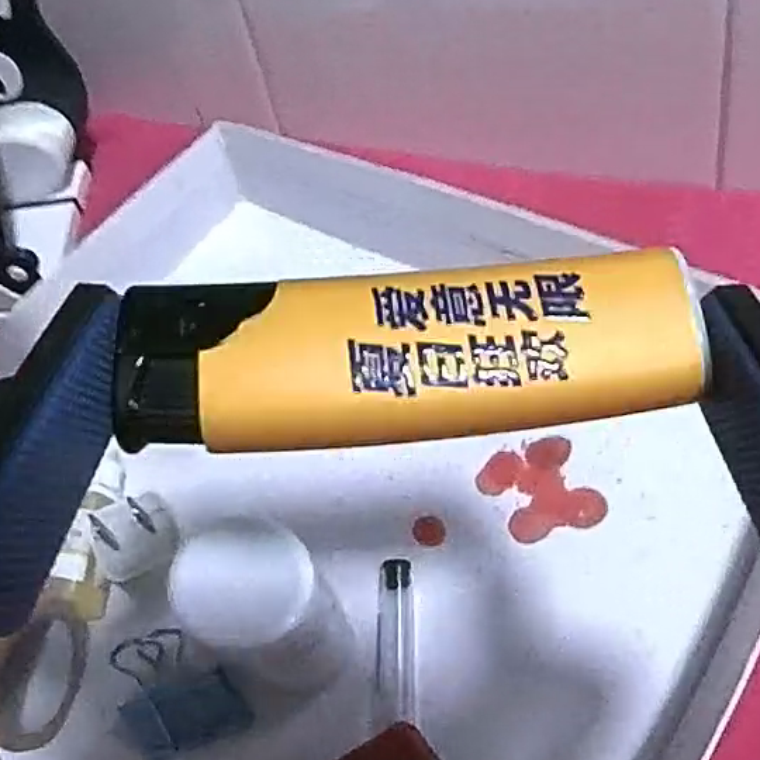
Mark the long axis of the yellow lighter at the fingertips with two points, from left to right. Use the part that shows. (121, 389) and (702, 313)
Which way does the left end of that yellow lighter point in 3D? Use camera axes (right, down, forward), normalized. [-0.99, 0.13, 0.01]
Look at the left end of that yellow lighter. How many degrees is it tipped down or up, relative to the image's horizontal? 7° down
